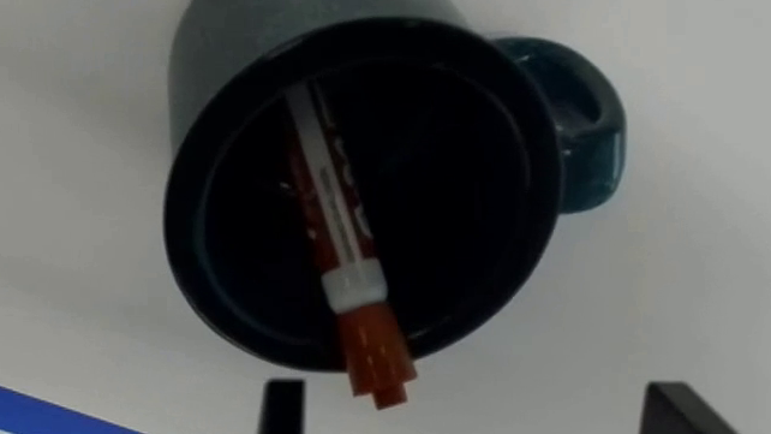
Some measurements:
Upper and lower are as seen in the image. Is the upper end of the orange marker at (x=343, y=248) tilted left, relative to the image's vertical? yep
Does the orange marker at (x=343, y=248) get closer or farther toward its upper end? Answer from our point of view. farther
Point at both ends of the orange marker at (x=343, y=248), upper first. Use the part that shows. (x=294, y=86) and (x=391, y=406)
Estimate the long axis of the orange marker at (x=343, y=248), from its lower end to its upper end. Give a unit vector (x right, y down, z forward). [-0.30, -0.93, 0.20]
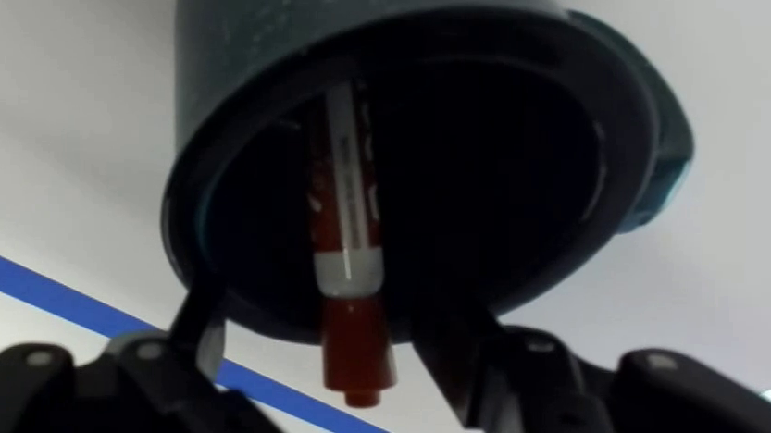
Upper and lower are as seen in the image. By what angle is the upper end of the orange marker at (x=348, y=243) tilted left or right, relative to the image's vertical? left by 5 deg
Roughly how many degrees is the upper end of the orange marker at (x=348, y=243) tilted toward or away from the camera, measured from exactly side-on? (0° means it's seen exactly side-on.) toward the camera by 7 deg
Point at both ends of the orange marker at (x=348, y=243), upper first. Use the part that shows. (x=334, y=84) and (x=361, y=406)
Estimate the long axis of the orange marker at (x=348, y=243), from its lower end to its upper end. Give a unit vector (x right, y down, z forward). [-0.08, -0.99, -0.09]
